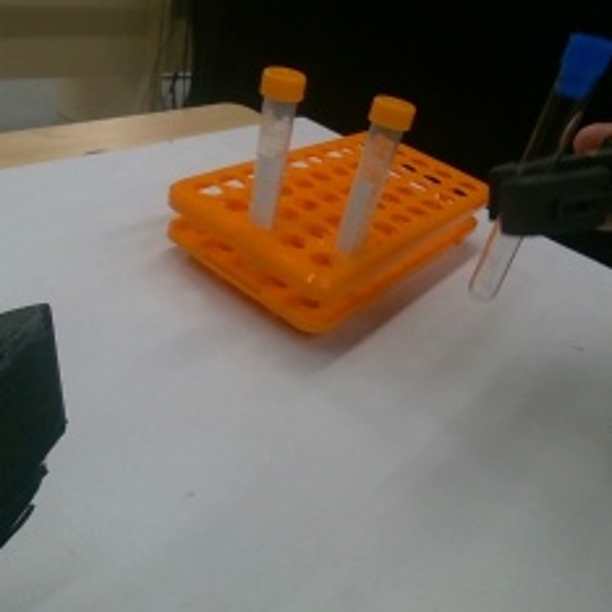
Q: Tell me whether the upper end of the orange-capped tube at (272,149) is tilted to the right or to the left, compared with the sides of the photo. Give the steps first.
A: Ends: upper (285,67); lower (259,226)
Result: Right.
